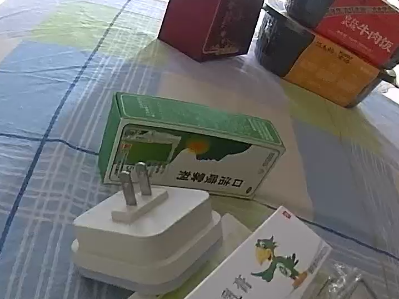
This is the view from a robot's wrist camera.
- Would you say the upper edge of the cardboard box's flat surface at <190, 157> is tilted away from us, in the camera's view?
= No
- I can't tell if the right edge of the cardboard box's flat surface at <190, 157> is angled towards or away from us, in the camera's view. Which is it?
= Away
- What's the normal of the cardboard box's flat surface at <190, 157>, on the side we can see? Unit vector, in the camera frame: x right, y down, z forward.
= [0.24, 0.64, -0.73]
